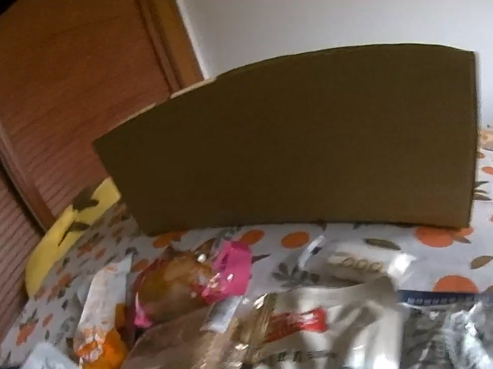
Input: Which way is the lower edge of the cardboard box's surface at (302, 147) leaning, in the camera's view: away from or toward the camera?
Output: Away
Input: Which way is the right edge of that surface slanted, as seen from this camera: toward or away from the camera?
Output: Toward
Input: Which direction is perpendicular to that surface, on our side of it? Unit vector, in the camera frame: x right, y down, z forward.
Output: x=-0.40, y=0.51, z=-0.76
